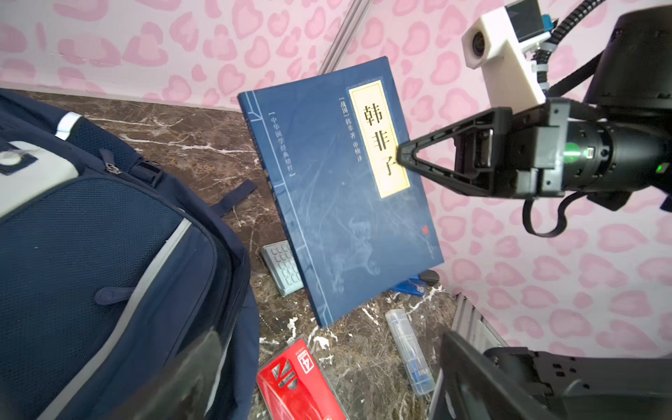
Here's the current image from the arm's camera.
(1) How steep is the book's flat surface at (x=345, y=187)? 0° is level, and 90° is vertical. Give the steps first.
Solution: Normal (right, down, forward): (0.31, -0.04, -0.95)
Up: (0.54, -0.63, -0.55)
Result: 44 deg.
